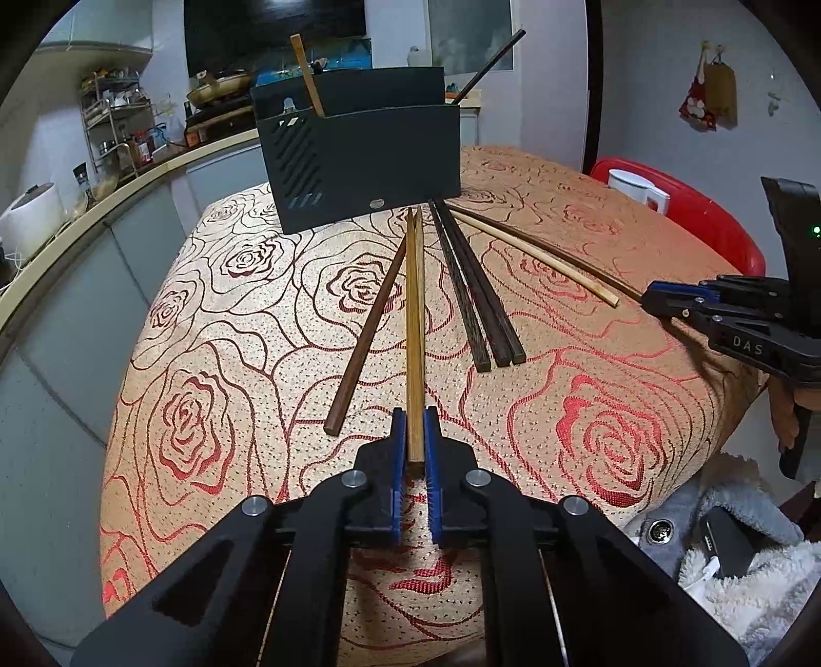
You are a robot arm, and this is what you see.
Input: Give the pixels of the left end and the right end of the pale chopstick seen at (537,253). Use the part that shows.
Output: (450,212) and (619,303)
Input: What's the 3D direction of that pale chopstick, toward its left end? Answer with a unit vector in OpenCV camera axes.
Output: [-0.55, -0.54, 0.64]
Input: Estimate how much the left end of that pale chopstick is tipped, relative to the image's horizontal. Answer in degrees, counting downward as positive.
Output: -28
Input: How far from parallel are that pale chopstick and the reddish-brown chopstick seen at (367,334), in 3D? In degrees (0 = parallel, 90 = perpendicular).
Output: 44°
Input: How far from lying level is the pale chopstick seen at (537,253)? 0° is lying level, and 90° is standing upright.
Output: 0°
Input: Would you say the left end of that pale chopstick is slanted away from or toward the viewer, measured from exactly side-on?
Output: away
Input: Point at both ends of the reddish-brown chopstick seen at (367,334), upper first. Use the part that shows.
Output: (408,234) and (329,435)
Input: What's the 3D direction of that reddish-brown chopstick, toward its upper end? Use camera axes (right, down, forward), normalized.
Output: [0.18, -0.68, 0.72]
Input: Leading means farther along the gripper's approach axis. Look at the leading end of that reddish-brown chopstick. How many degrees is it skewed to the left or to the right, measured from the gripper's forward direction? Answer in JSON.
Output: {"direction": "right", "degrees": 12}
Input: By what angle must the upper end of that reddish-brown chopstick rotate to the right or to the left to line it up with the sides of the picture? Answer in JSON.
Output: {"turn": "left", "degrees": 22}
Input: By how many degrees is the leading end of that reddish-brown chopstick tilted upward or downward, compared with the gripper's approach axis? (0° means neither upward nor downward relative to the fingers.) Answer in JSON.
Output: {"direction": "up", "degrees": 30}
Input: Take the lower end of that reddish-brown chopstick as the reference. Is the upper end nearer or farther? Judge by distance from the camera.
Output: farther
